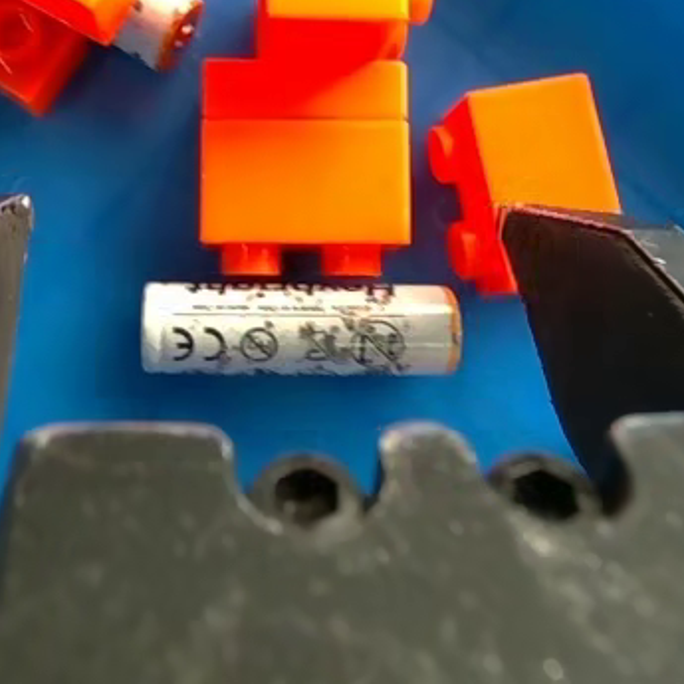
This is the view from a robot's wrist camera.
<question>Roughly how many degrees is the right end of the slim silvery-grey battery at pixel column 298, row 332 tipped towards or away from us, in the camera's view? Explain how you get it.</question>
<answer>Ends: right column 461, row 332; left column 140, row 332
Axis, left to right (right, down, forward): [0.99, -0.01, 0.14]
Result: 5° away.</answer>
